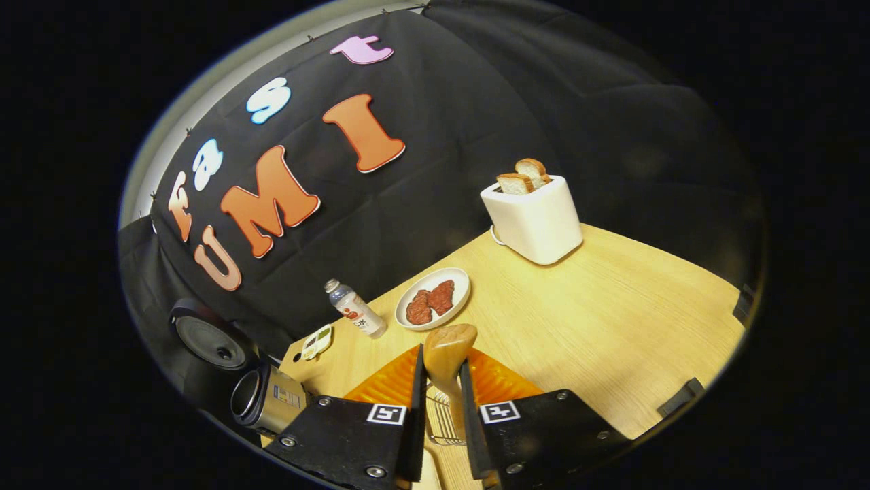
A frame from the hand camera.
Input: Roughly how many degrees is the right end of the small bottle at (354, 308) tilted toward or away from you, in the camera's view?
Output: away from me by 16°
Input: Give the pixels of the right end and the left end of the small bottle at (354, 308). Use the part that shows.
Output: (382, 333) and (327, 282)
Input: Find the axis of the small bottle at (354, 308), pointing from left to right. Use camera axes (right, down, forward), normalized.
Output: x=0.56, y=0.79, z=0.26
